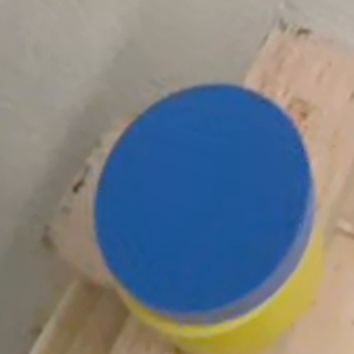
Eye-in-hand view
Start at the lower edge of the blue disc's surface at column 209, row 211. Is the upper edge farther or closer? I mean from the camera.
farther
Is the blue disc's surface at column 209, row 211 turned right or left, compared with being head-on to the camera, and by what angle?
left by 7°
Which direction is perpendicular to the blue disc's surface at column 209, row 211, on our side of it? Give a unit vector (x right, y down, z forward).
(-0.13, -0.17, -0.98)
